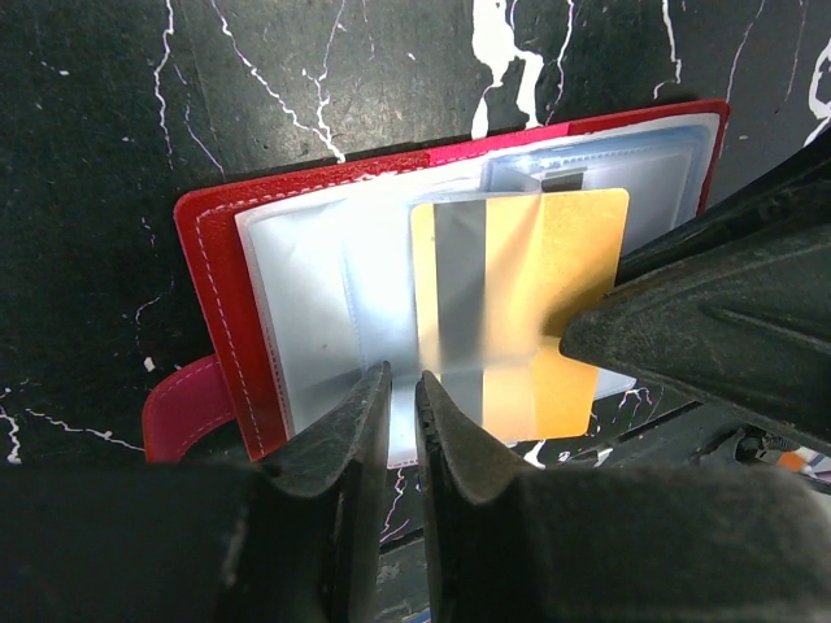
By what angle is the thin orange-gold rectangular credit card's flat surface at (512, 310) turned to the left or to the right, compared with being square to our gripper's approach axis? right by 6°
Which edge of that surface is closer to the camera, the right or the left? left
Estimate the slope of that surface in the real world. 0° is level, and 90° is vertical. 19°
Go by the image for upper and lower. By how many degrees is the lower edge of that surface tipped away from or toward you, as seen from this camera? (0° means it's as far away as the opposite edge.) away by 33°
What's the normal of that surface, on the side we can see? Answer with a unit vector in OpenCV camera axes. [0.11, 0.52, -0.84]
